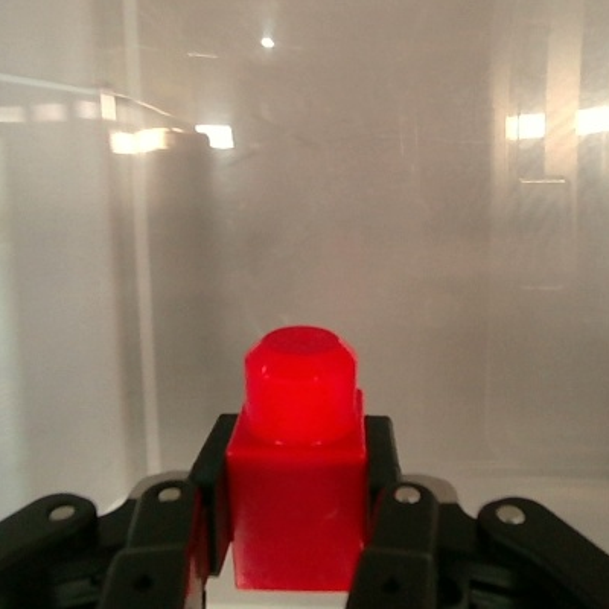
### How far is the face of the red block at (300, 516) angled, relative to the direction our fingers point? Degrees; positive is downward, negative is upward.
4

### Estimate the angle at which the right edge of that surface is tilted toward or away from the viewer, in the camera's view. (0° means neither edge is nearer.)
toward by 6°

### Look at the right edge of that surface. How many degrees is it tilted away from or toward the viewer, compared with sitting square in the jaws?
toward by 1°

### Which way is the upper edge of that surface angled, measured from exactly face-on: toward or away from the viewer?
toward

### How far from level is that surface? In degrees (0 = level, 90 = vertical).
2°

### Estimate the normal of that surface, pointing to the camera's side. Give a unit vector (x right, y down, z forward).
(-0.08, 0.24, -0.97)

